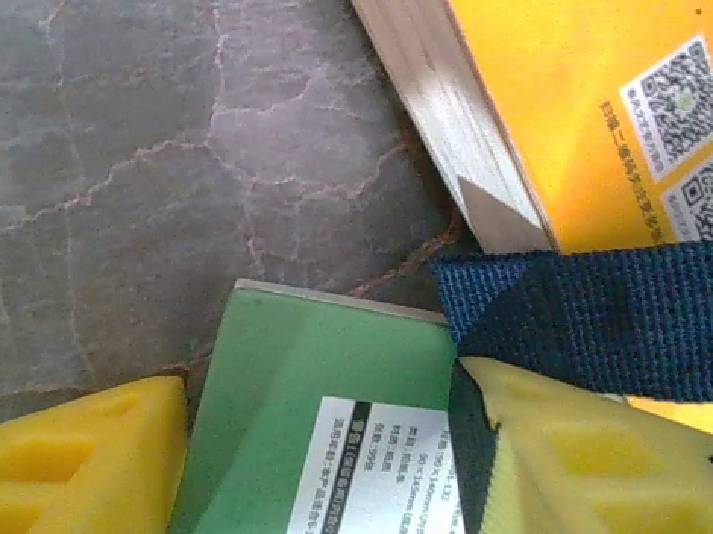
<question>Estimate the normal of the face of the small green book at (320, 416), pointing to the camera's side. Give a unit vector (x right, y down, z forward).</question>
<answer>x=0.31, y=0.18, z=-0.93</answer>
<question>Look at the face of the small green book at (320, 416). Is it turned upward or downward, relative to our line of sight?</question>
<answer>Down.</answer>
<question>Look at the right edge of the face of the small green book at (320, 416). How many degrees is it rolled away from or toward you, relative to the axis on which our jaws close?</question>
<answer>15° away.</answer>
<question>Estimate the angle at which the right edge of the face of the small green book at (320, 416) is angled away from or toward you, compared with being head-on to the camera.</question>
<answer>16° away.</answer>
